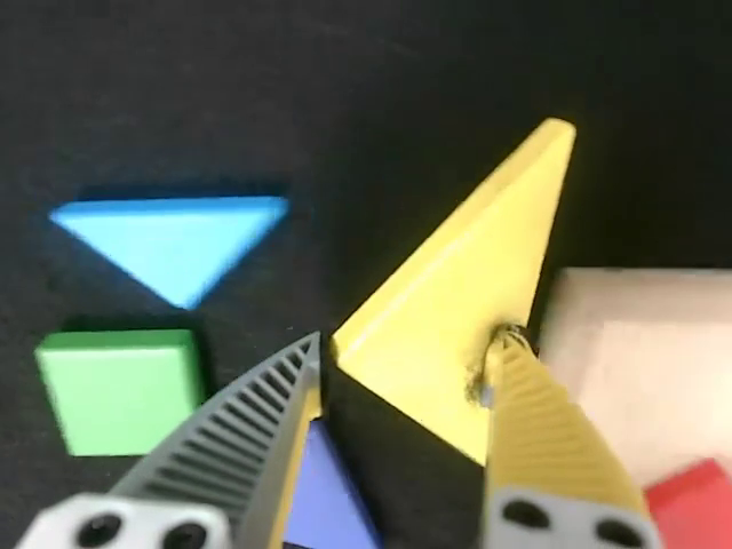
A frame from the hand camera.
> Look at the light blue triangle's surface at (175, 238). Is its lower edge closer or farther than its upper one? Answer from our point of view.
farther
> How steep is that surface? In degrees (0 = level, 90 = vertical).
2°
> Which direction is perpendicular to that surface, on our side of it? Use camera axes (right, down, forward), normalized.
x=-0.02, y=0.48, z=-0.88
